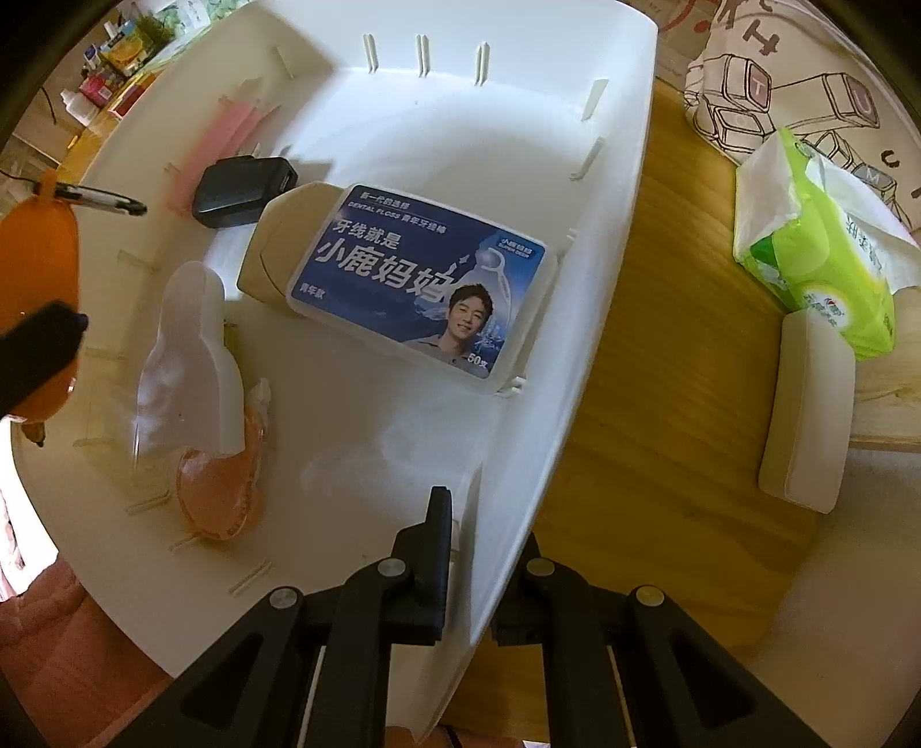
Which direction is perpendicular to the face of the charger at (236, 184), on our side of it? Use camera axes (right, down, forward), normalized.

[0.03, -0.03, -1.00]

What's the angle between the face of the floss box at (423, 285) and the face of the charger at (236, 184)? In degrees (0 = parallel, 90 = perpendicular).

6 degrees

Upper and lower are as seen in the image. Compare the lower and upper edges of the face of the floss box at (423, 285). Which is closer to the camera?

lower

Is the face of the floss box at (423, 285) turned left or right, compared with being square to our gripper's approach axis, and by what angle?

2 degrees left

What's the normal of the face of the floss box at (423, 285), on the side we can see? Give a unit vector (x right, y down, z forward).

[-0.05, -0.11, -0.99]

